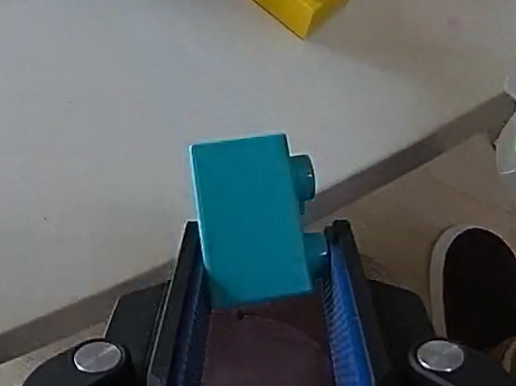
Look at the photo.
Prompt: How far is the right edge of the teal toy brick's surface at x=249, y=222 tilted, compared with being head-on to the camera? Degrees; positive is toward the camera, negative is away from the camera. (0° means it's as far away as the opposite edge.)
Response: -4

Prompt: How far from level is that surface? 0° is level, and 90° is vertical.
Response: 11°

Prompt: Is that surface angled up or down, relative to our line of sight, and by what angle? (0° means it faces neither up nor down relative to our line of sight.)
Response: Up by 9°

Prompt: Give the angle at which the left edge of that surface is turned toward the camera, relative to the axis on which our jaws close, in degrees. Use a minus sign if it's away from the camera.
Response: 5

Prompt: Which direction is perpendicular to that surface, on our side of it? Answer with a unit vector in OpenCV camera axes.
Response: (0.08, -0.20, -0.98)

